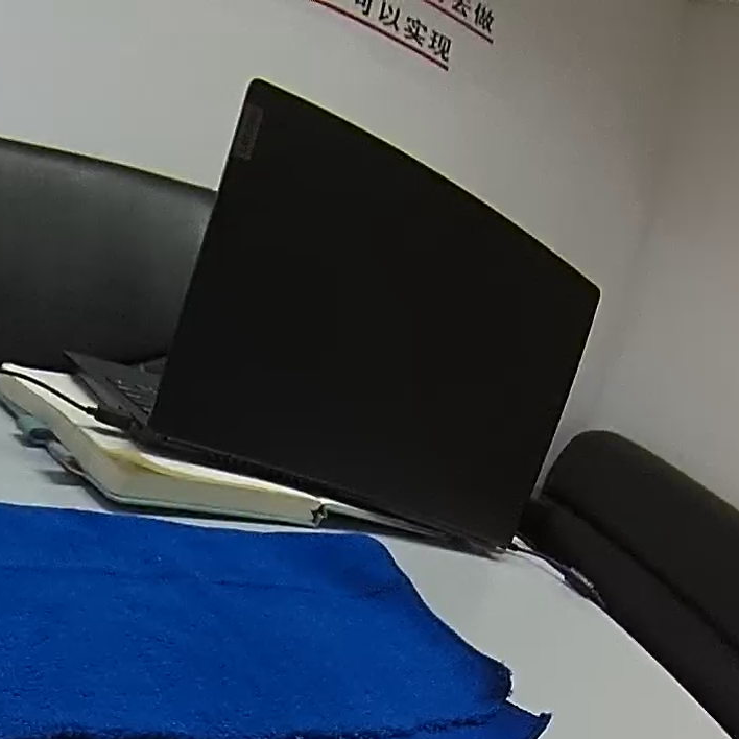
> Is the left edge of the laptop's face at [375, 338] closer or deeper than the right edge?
closer
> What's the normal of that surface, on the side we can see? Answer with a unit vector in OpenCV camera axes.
[0.55, 0.22, -0.81]
